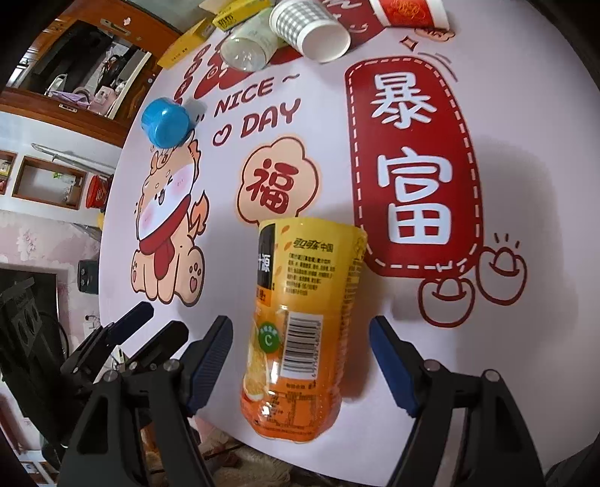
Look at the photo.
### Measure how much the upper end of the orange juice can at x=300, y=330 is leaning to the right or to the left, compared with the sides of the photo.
6 degrees right.

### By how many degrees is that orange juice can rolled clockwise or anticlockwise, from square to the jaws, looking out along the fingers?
6 degrees clockwise.

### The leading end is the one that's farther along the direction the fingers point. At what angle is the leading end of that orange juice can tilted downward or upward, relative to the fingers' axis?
73 degrees up.

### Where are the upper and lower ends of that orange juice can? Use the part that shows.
x=312, y=218 and x=287, y=440

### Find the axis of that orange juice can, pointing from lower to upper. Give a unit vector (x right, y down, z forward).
x=0.10, y=-0.99, z=0.10

